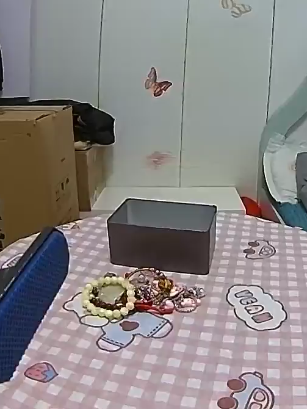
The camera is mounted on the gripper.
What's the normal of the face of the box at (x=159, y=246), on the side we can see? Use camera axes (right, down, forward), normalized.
(-0.26, 0.33, -0.91)
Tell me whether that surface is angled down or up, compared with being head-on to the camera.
down
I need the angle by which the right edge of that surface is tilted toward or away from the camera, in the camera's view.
15° toward the camera
